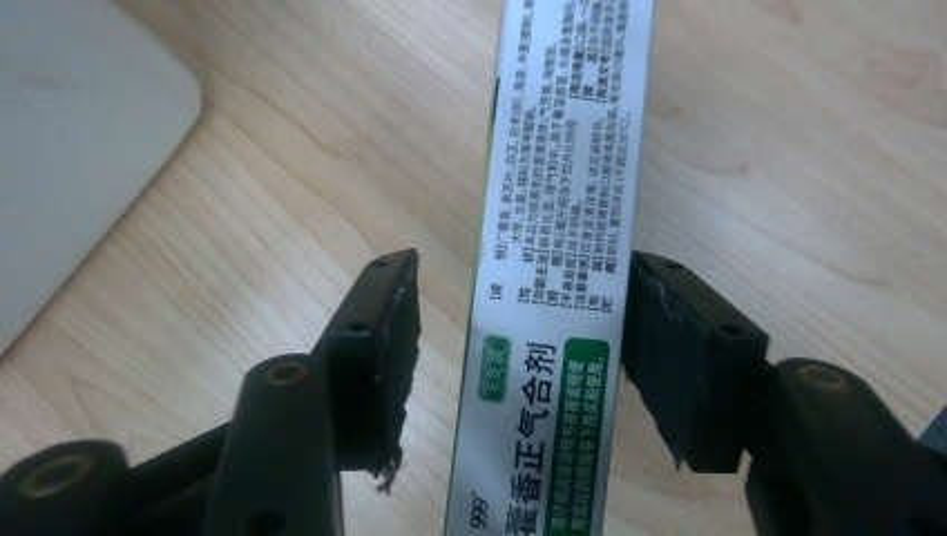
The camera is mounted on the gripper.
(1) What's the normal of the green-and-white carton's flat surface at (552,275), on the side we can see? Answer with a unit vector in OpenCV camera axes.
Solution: [-0.02, -0.04, -1.00]
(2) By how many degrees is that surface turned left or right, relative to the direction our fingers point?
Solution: left by 2 deg
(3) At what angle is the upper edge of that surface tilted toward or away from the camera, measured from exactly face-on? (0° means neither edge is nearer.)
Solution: away from the camera by 1 deg
